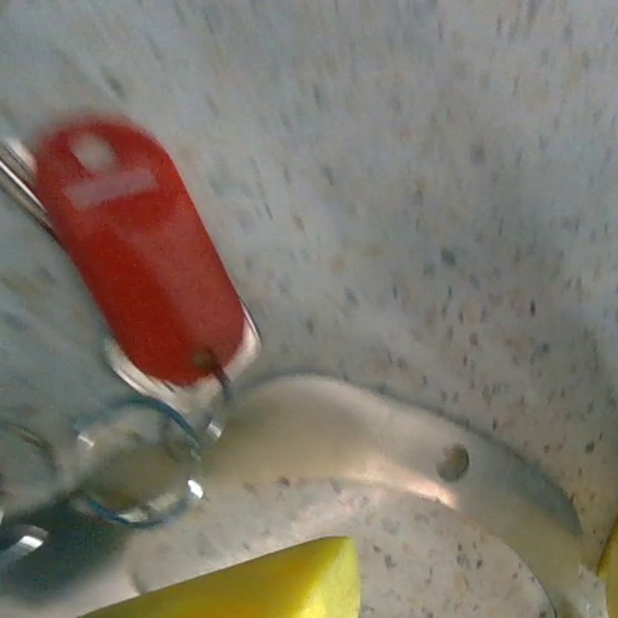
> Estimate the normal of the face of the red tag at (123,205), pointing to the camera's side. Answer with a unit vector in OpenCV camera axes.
(0.26, -0.06, -0.96)
